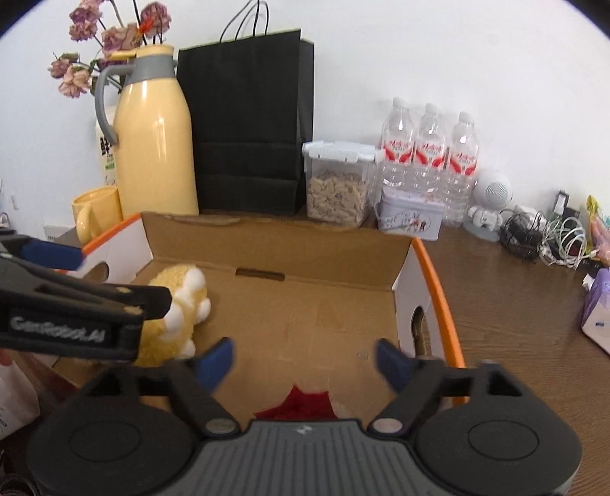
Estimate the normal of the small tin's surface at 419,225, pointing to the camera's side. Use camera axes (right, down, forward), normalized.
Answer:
(-0.09, 0.41, -0.91)
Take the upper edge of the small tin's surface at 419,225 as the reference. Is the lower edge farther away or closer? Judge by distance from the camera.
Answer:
Farther away.
